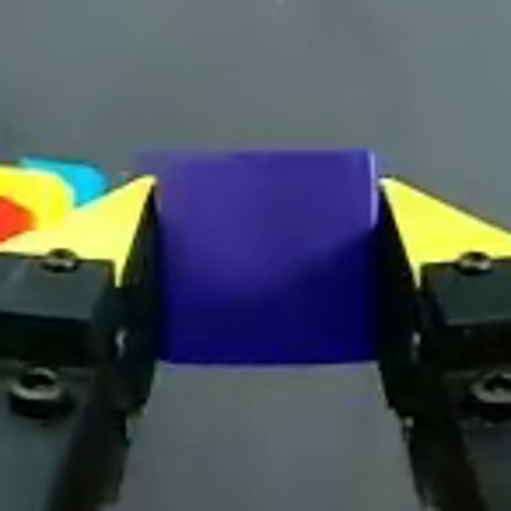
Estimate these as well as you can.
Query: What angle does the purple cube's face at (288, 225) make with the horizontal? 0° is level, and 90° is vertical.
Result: 17°
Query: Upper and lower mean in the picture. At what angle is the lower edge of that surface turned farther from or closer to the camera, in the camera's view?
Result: Closer by 22°
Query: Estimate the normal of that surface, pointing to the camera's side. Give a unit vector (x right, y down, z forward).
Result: x=-0.02, y=-0.33, z=-0.94
